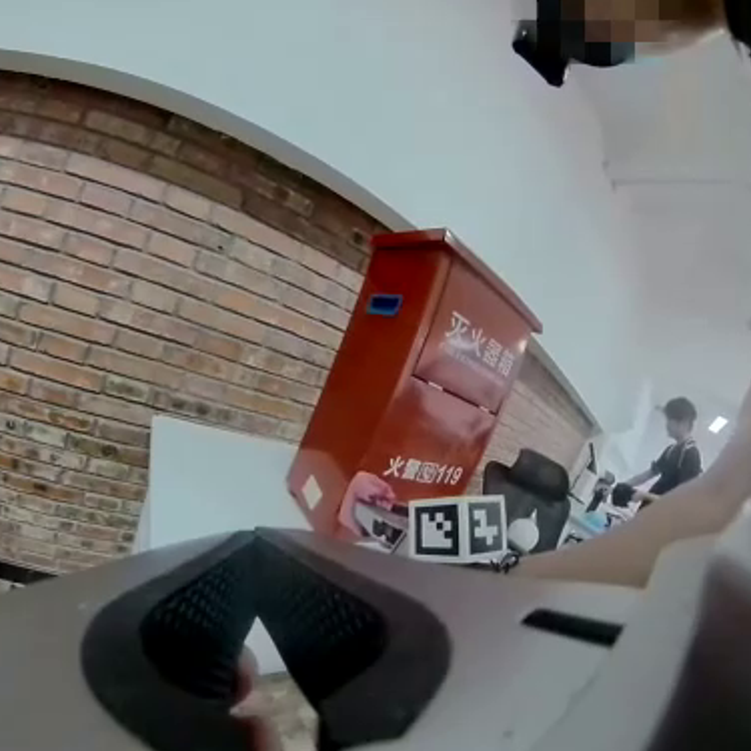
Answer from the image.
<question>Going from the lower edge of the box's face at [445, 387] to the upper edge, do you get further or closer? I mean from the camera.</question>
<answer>Closer.</answer>
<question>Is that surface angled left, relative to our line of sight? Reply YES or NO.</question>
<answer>NO</answer>
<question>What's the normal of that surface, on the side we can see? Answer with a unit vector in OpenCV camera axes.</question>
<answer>(0.60, 0.25, -0.76)</answer>
